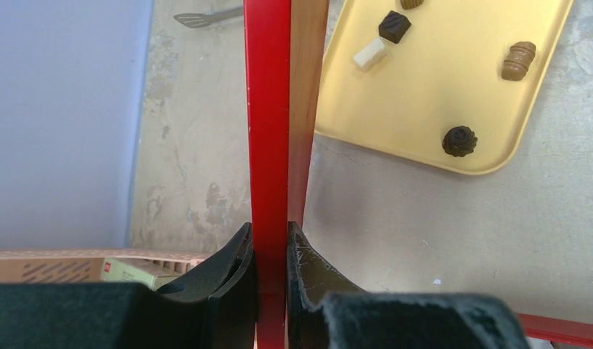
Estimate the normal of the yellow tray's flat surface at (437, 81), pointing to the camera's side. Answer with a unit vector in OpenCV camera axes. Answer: (-0.46, -0.19, -0.87)
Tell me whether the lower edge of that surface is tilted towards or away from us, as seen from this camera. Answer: Towards.
